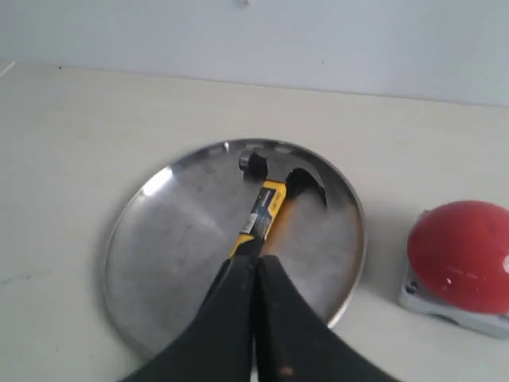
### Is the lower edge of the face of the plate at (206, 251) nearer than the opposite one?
yes

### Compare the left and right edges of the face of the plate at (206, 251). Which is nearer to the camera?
the right edge

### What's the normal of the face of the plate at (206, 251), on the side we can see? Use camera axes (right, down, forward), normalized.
(-0.21, -0.58, -0.79)

